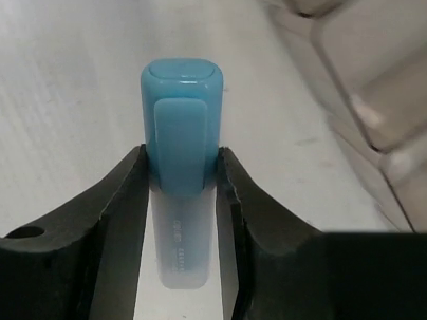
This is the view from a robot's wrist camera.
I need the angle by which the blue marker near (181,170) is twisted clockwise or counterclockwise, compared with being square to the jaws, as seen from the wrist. 0 degrees
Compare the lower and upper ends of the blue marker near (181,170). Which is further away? The lower end
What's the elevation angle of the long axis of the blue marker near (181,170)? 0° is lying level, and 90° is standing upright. 15 degrees
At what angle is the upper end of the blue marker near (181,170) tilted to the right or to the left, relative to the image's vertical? 2 degrees to the left
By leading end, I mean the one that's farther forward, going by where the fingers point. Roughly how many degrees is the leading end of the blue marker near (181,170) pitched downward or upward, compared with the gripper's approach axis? 75 degrees upward
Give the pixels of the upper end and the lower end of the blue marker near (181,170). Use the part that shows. (178,59) and (185,288)
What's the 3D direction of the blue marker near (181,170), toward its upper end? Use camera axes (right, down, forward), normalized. x=0.02, y=-0.73, z=-0.68
